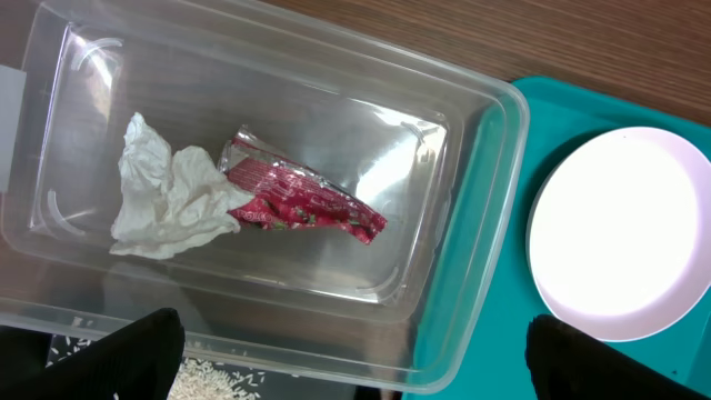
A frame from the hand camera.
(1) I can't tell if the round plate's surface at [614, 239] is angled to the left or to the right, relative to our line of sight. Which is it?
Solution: Right
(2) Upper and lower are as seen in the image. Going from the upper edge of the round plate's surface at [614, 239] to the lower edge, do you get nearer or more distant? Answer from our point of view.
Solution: More distant
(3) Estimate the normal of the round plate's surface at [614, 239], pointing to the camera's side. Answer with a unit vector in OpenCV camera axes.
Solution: [0.10, 0.10, -0.99]
